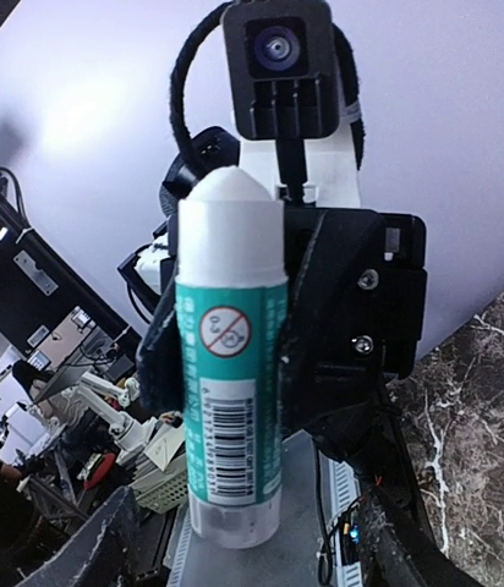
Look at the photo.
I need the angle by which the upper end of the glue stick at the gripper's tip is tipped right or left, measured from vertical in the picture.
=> 1 degree left
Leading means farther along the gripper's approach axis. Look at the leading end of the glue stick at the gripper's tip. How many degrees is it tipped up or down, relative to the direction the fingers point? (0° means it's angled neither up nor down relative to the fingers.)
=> 75 degrees up
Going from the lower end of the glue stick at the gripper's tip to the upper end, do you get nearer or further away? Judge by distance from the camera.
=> nearer
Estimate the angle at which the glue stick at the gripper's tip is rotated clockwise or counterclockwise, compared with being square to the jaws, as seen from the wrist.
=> 0 degrees
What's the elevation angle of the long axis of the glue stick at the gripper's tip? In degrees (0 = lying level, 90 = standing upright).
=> 47 degrees
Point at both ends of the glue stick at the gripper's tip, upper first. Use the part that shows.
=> (227,165) and (234,548)
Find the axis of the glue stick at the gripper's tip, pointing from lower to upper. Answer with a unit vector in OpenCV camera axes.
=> [0.00, -0.98, -0.19]
